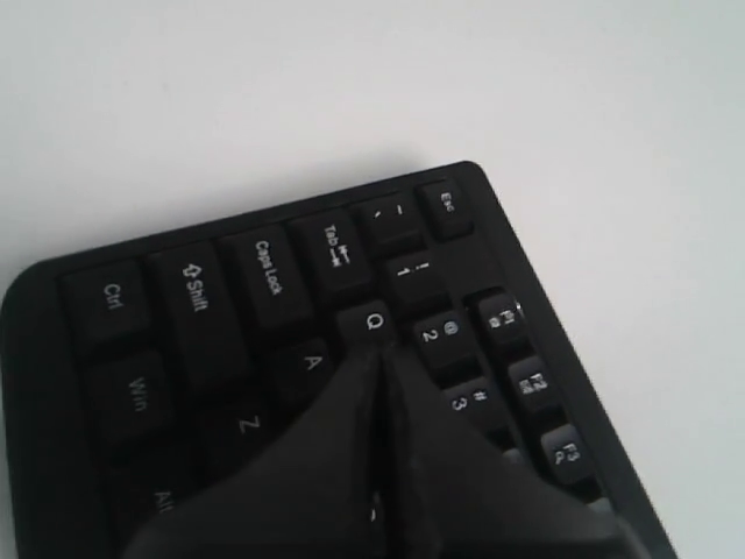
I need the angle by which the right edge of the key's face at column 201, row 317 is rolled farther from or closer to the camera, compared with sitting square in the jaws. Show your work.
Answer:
Normal (right, down, forward): x=0.23, y=-0.37, z=-0.90
Line between the fingertips: x=1.00, y=0.02, z=0.02
Result: Farther from the camera by 12°
